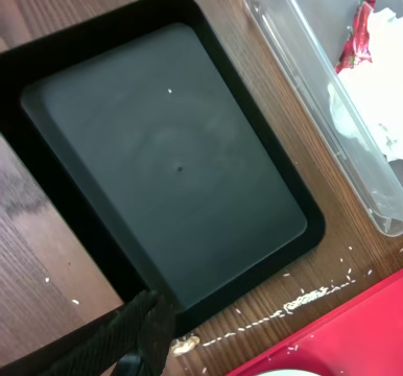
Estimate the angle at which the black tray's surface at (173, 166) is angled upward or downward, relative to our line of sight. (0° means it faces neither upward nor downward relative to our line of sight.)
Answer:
4 degrees upward
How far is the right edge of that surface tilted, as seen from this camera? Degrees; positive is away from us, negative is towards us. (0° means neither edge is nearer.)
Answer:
-8
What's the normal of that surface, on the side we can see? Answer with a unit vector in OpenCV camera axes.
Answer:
x=-0.07, y=-0.01, z=-1.00
